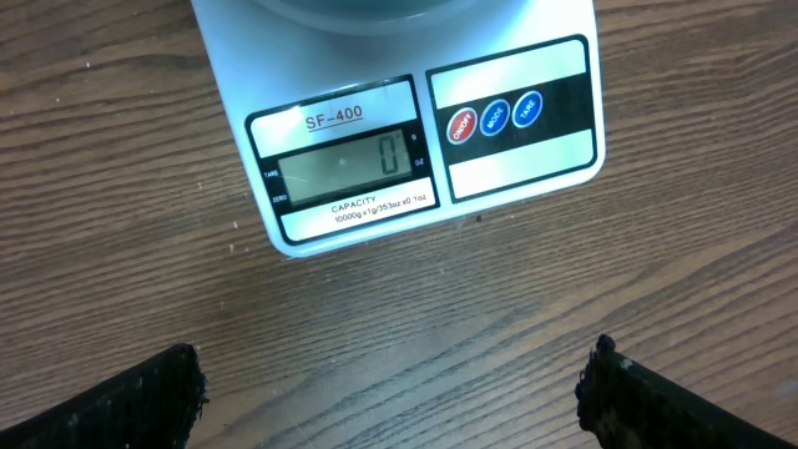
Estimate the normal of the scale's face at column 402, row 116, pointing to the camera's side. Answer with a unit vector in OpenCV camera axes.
(0.12, 0.27, -0.96)
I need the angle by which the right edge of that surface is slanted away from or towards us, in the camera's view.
7 degrees away
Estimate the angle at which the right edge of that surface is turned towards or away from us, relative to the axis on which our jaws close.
7 degrees away
